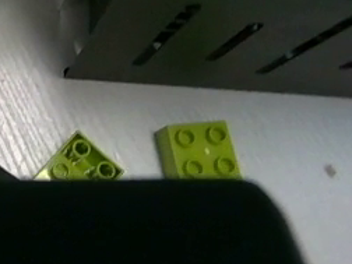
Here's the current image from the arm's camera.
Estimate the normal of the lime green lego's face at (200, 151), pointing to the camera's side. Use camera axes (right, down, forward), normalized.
[0.31, -0.17, -0.93]
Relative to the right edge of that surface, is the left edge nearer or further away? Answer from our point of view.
Nearer.
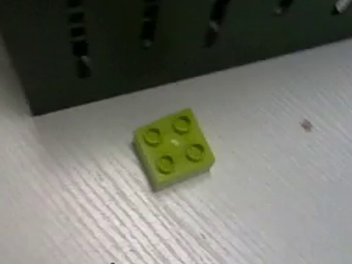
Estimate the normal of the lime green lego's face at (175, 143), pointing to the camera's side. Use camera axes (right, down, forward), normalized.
[0.11, -0.32, -0.94]
